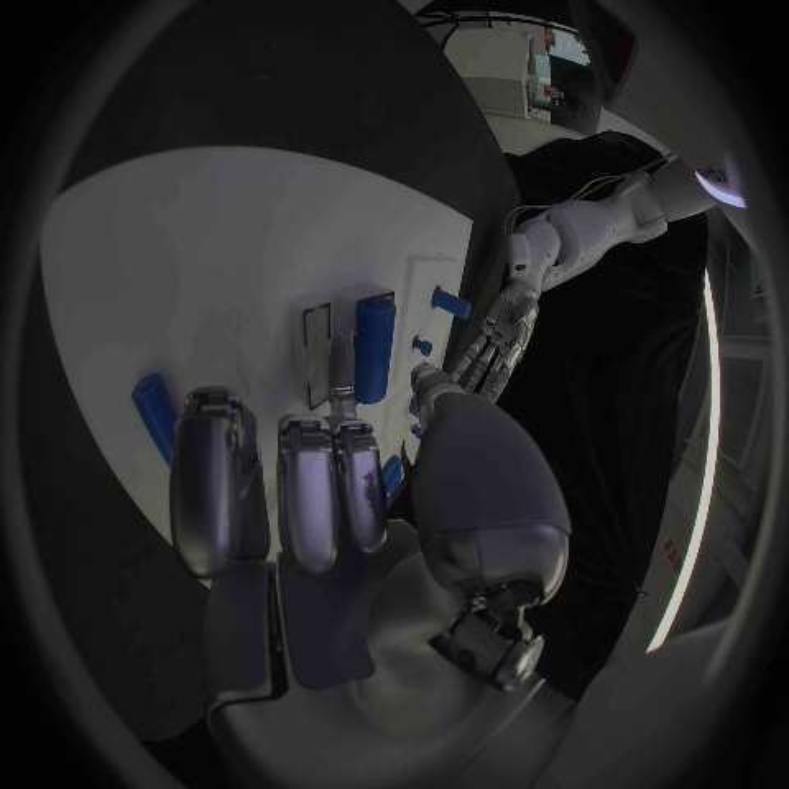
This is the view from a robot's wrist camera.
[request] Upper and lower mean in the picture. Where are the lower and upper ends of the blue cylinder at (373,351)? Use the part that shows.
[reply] (371,404) and (376,298)
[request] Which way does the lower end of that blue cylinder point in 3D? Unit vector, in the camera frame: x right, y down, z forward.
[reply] [-0.11, 0.80, 0.59]
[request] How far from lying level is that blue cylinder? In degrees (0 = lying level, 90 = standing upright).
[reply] 1°
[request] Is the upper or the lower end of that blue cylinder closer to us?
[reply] upper
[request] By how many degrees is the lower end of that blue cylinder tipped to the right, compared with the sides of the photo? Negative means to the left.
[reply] -3
